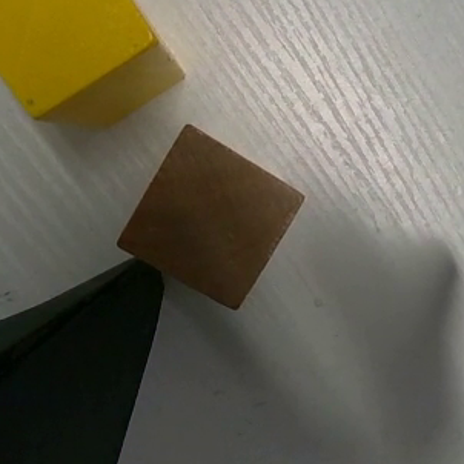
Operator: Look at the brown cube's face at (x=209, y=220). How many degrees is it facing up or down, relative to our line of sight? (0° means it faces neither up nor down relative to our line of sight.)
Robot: Down by 7 degrees
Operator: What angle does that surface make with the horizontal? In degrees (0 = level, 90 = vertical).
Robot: 1 degree
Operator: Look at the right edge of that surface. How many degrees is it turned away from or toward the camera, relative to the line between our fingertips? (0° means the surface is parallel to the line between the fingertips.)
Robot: Away from the camera by 10 degrees
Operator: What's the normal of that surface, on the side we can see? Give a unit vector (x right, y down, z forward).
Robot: [-0.01, 0.14, -0.99]
